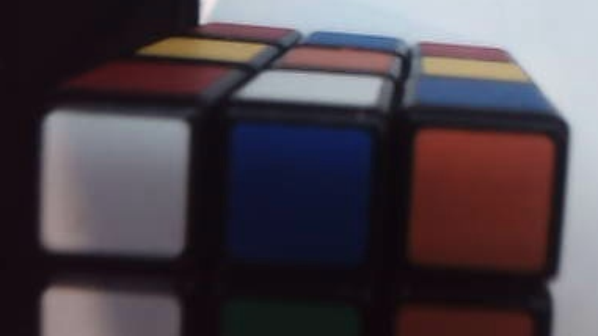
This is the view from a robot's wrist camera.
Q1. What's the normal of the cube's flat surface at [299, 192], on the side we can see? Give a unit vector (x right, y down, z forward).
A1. x=-0.19, y=0.26, z=-0.95

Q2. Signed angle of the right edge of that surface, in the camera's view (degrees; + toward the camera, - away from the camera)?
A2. 11

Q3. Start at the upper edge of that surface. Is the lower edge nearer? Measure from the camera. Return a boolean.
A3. False

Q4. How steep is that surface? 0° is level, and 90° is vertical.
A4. 2°

